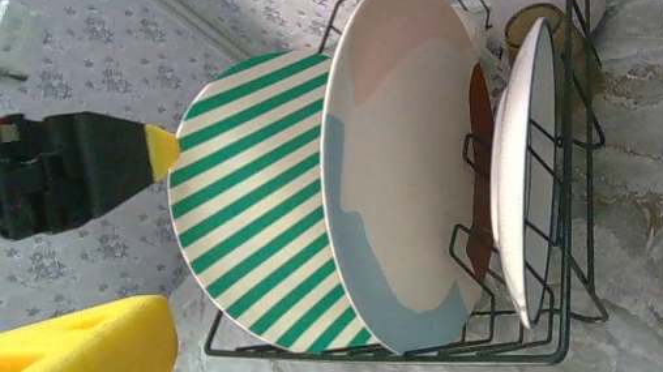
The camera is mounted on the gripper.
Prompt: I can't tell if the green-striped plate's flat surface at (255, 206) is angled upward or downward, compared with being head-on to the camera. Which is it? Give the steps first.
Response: Normal (right, down, forward): [0.43, -0.24, -0.87]
Result: Upward

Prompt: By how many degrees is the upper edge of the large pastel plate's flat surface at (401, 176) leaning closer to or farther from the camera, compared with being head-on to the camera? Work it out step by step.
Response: Normal (right, down, forward): [0.79, 0.00, -0.61]
Result: 1 degree farther from the camera

